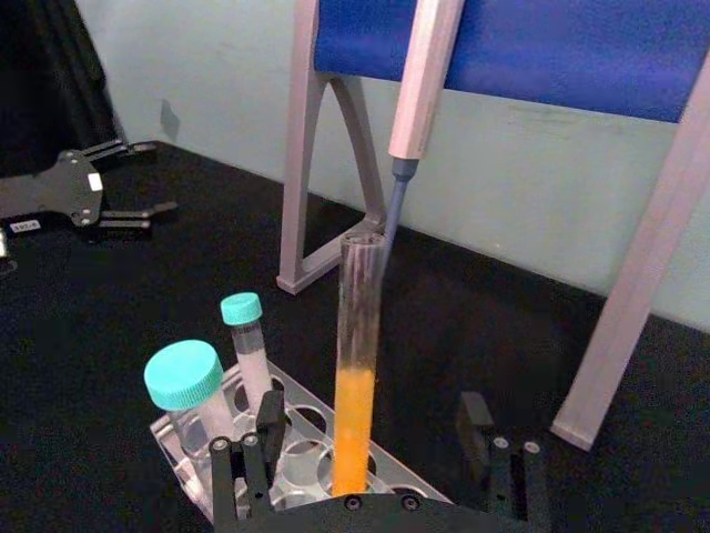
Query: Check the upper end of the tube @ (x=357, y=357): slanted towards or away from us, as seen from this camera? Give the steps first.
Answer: Ends: upper (x=365, y=233); lower (x=348, y=496)
Axis, lower to upper (right, down, forward): x=0.05, y=-0.93, z=-0.37
Result: towards
